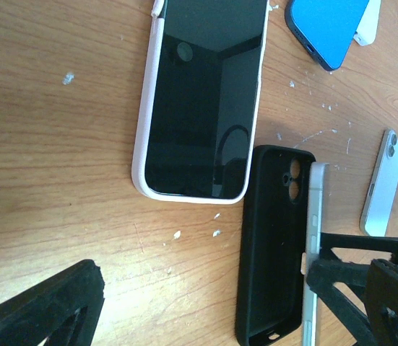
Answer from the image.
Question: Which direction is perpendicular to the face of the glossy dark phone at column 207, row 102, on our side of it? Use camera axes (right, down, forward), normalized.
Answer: [0.58, 0.06, -0.82]

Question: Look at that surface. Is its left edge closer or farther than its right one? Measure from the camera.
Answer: Closer.

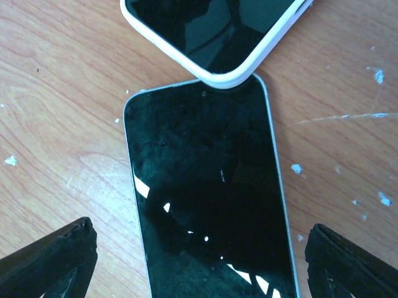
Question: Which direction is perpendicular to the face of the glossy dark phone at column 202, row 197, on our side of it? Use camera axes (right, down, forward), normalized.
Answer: [-0.19, 0.04, -0.98]

